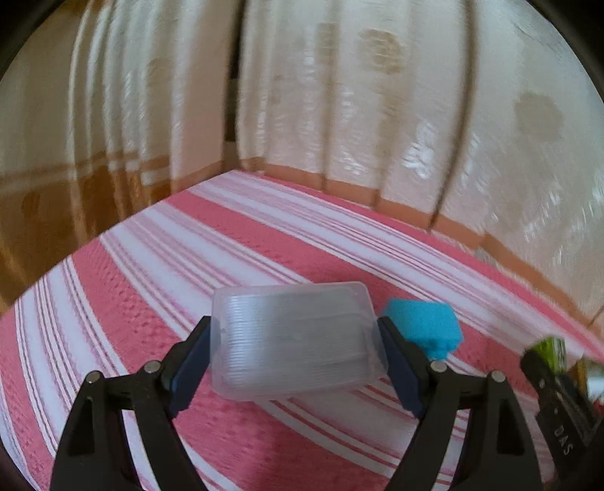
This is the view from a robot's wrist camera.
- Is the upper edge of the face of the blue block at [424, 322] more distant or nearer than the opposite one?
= More distant.
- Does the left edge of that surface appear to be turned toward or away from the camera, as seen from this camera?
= Toward the camera.
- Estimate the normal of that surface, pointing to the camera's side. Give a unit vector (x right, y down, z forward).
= [0.10, -0.79, -0.61]
